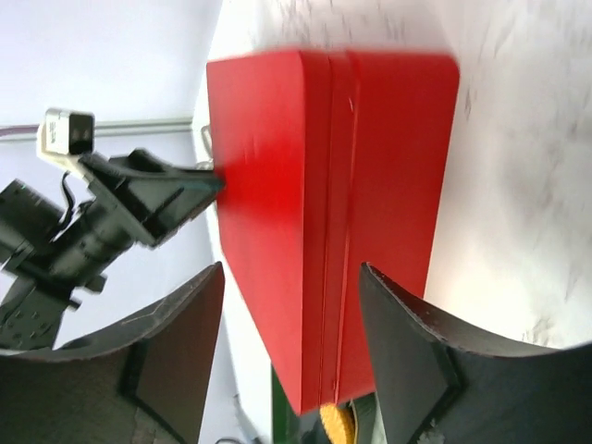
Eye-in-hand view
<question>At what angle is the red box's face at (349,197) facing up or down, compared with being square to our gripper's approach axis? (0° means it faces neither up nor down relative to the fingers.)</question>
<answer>Up by 27 degrees</answer>
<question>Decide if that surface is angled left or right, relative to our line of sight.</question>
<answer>Right</answer>
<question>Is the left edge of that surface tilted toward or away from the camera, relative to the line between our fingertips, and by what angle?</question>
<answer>Toward by 21 degrees</answer>
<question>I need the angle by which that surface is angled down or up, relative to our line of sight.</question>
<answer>Down by 20 degrees</answer>
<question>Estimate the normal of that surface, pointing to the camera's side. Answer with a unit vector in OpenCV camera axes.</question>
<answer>[0.37, 0.35, -0.86]</answer>
